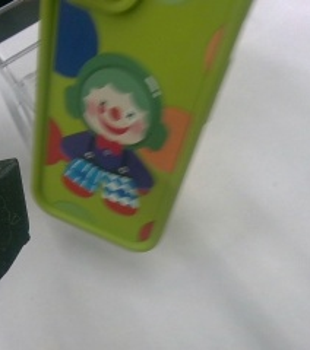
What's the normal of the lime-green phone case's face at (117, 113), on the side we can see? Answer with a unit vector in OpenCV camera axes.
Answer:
(-0.36, 0.46, -0.81)
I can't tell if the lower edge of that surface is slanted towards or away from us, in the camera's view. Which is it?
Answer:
Away from us.
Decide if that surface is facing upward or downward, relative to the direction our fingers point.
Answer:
Downward.
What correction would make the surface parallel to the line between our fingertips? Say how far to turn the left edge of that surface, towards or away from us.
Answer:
Turn it 21° towards us.
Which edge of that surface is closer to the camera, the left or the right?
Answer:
The right edge.
